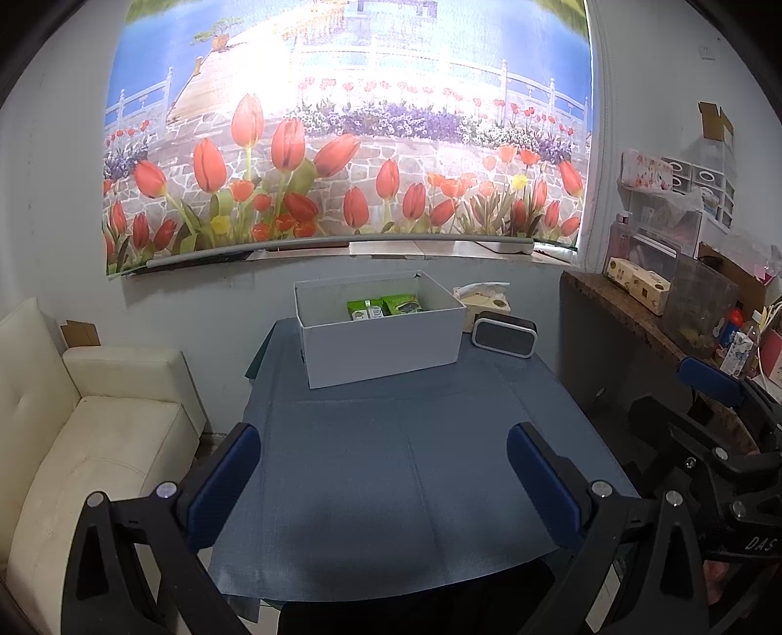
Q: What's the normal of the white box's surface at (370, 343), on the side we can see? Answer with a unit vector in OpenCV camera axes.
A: x=0.34, y=0.46, z=-0.82
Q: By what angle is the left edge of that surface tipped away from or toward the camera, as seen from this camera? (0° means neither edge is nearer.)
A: 20 deg toward
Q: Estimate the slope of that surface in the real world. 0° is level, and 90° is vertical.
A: 89 deg
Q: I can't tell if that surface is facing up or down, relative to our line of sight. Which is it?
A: down
